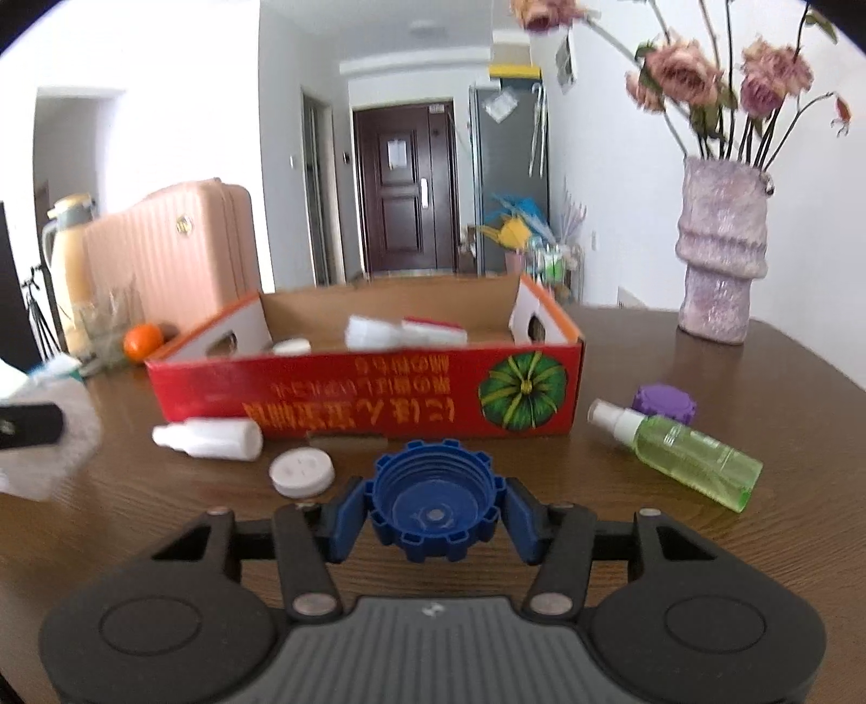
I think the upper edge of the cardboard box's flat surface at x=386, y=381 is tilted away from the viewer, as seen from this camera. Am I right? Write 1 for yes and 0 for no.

0

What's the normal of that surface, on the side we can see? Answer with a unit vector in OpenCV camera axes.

x=-0.03, y=0.41, z=-0.91

